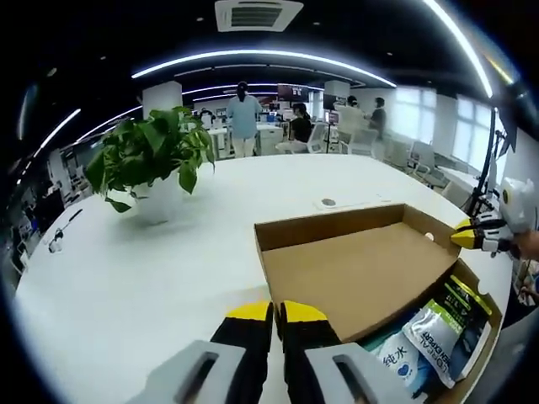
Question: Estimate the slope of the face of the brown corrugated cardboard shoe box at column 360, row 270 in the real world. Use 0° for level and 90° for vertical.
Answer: 6°

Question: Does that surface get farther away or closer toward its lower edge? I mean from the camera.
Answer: closer

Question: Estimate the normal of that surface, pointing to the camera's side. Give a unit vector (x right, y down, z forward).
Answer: x=-0.04, y=-0.93, z=-0.38

